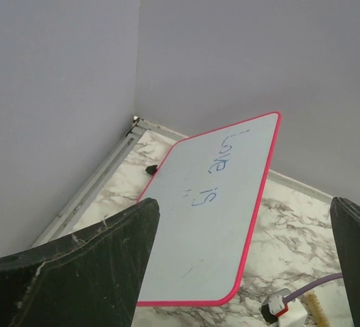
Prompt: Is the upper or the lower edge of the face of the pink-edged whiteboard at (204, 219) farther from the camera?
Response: The upper edge.

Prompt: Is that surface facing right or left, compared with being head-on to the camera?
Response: Left.

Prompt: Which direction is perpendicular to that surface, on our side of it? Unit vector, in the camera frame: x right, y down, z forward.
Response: (-0.56, -0.73, -0.41)

